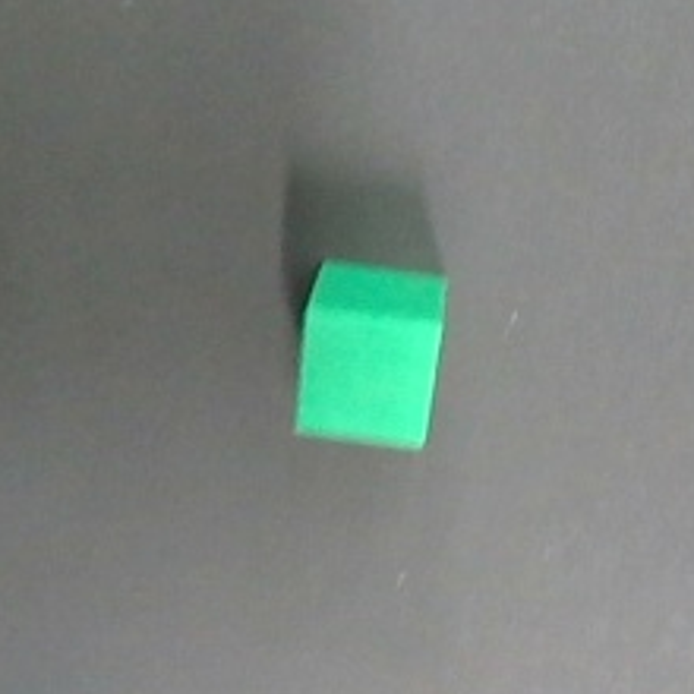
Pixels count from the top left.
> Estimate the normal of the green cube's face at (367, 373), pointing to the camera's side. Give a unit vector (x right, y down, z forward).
[-0.13, 0.38, -0.92]
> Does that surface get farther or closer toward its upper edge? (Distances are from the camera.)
closer
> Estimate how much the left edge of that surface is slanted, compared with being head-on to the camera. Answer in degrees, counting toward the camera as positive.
-7
